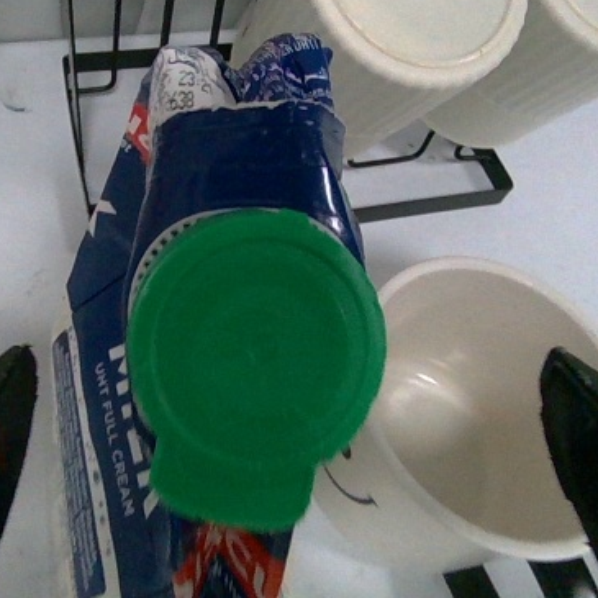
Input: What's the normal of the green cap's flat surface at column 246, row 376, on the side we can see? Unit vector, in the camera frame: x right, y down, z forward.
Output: [0.17, 0.00, -0.99]
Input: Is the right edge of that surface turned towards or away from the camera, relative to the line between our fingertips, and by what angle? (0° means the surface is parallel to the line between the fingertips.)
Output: Away by 1°.
